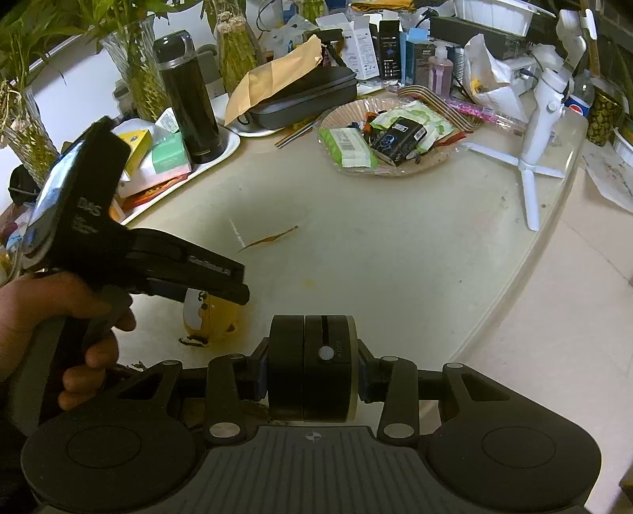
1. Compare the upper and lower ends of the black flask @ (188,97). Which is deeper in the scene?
Lower
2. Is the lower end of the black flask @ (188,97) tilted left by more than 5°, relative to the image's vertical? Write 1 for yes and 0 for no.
0
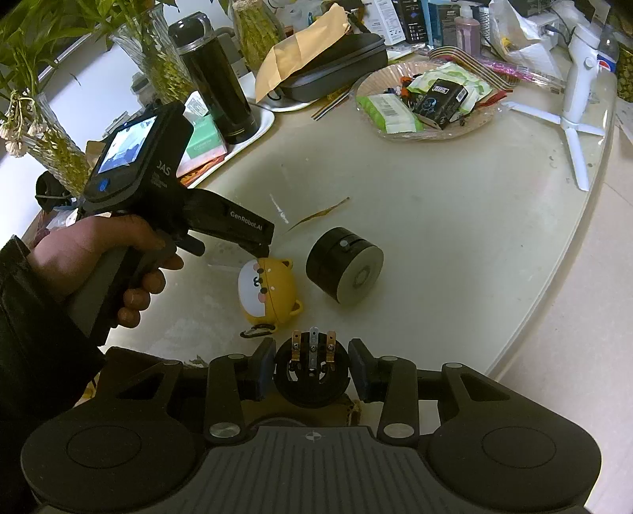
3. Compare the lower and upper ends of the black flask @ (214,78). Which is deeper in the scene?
Lower
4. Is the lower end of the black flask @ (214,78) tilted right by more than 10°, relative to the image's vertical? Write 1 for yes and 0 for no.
1
